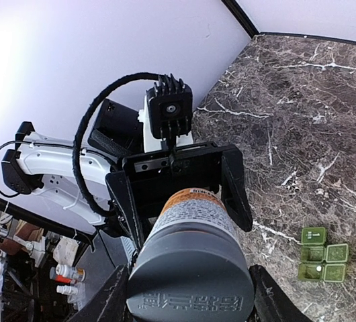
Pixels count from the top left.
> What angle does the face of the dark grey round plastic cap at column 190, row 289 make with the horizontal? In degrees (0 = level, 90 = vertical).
52°.
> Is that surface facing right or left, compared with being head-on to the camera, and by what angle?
2° left.
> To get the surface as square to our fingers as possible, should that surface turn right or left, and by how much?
Turn it 1° right.
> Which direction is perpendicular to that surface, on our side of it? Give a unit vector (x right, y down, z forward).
(-0.08, 0.06, -0.99)
